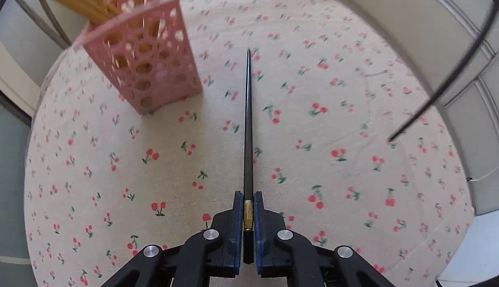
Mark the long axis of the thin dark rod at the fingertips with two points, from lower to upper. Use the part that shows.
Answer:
(248, 201) and (249, 48)
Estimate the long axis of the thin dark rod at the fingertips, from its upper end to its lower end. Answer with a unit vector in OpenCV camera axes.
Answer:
x=0.00, y=0.89, z=-0.45
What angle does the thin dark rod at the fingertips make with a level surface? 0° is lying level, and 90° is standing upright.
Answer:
4°.
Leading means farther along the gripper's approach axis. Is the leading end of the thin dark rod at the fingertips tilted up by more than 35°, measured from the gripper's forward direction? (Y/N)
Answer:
Y
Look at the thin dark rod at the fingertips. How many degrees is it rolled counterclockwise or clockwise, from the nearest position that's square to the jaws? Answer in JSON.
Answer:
{"direction": "none", "degrees": 0}
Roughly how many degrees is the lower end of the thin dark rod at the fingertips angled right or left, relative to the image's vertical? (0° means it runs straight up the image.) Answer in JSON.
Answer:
{"direction": "none", "degrees": 0}
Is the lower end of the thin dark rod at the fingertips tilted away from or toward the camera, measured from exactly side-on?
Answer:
Toward.
